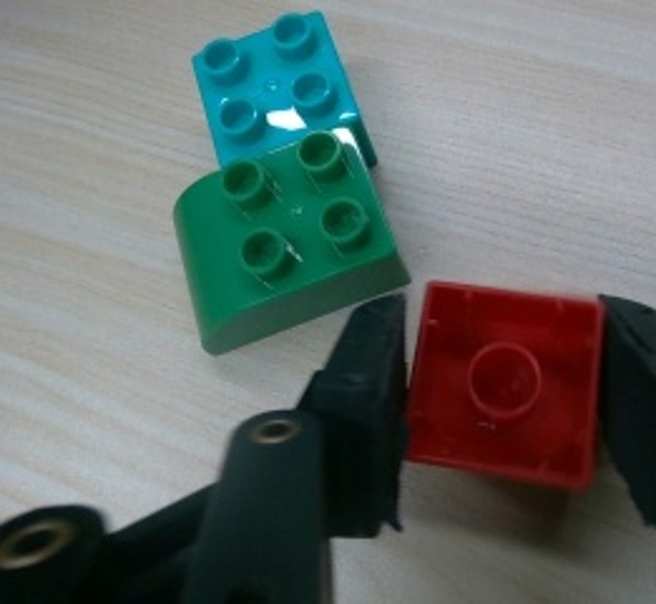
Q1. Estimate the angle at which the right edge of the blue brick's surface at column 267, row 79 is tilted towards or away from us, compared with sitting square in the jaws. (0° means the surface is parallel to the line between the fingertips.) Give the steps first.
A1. Normal (right, down, forward): x=-0.24, y=-0.28, z=-0.93
Line between the fingertips: x=0.98, y=0.01, z=-0.22
Result: 2 deg towards

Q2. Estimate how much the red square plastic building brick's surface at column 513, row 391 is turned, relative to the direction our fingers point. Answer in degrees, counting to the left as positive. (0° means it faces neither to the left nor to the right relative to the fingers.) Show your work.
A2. Normal (right, down, forward): x=-0.28, y=-0.34, z=-0.90
Fingers: x=0.21, y=-0.31, z=0.93
Result: 6

